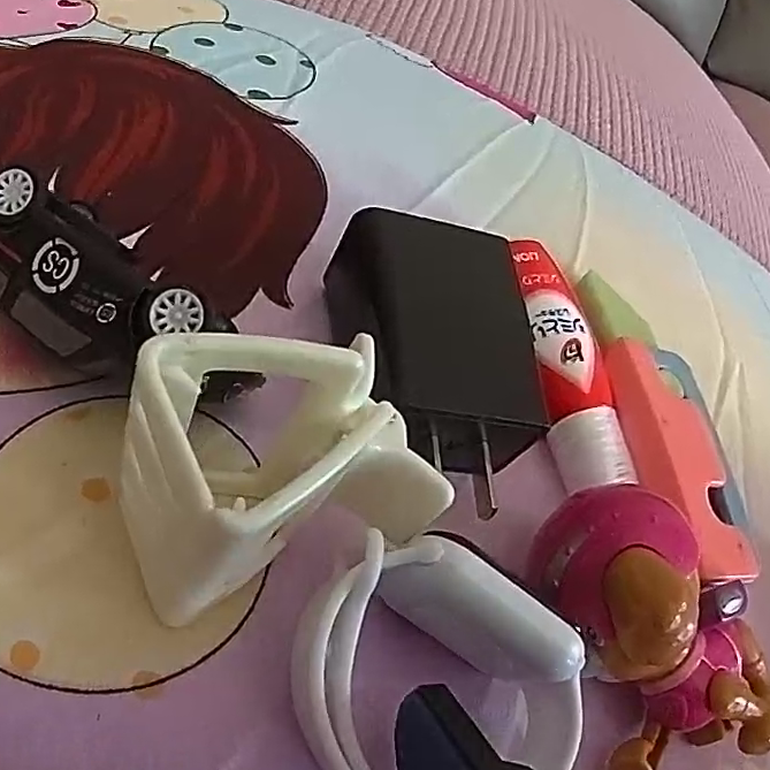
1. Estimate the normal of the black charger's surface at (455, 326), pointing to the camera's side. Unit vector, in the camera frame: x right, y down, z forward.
[0.38, -0.46, -0.80]
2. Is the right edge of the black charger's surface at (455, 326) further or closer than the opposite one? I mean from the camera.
Further
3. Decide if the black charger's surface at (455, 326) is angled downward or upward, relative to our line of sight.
Up
